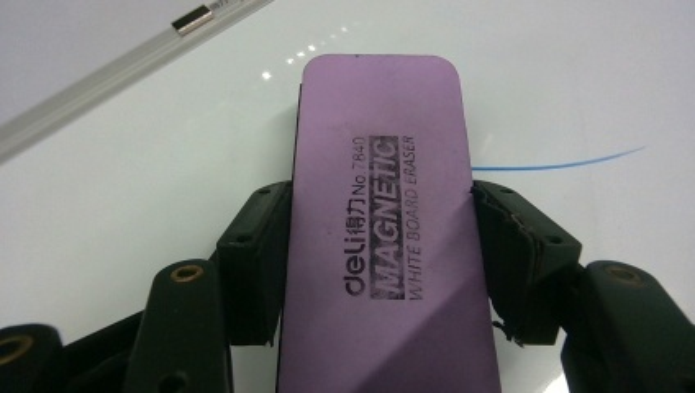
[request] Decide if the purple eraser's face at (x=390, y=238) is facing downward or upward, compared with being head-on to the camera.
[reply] up
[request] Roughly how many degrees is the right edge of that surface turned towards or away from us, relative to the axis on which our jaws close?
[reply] 0 degrees
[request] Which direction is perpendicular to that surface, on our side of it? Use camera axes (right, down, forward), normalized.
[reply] (0.00, -0.37, -0.93)
